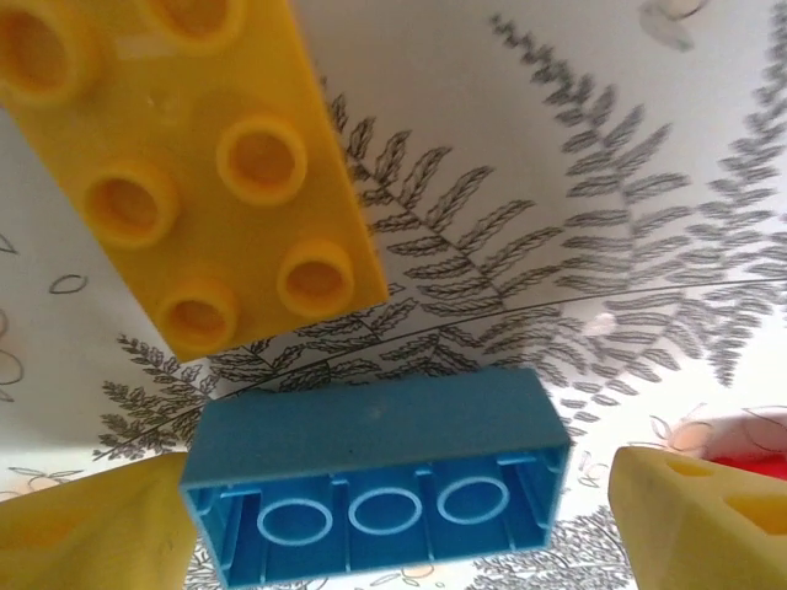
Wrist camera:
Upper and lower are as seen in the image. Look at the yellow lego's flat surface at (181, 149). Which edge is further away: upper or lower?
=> The lower edge
